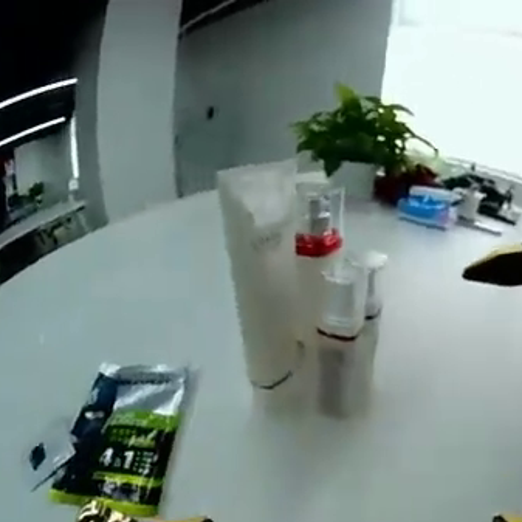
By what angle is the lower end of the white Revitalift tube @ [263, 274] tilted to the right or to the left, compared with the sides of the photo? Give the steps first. Ends: lower [278, 387]; upper [253, 162]
Result: 6 degrees right
